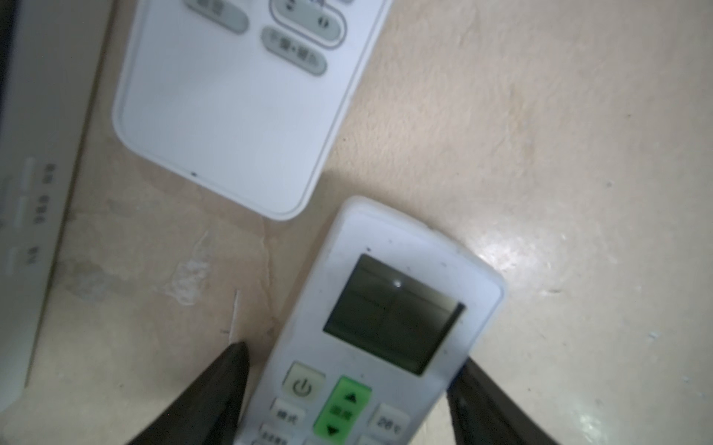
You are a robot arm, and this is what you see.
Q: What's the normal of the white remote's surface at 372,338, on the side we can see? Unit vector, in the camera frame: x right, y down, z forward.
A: x=0.06, y=0.21, z=-0.98
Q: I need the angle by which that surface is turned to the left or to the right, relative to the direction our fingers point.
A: 0°
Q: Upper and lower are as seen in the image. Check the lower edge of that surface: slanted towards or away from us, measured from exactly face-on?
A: Away
